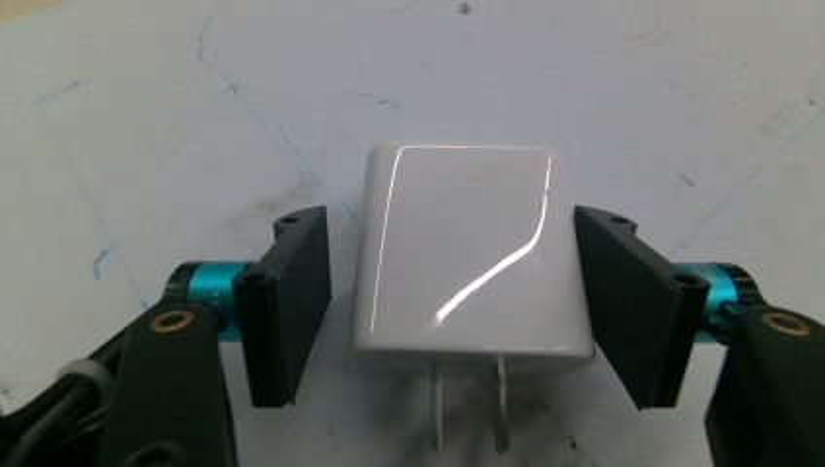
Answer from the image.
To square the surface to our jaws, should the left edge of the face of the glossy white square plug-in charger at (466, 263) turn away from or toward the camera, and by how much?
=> Turn it 4° away from the camera
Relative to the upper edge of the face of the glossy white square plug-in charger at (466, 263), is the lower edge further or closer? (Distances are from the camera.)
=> Closer
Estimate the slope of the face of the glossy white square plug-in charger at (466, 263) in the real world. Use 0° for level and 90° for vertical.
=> 4°
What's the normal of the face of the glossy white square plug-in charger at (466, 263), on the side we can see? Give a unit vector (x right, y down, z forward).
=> [0.06, -0.41, -0.91]
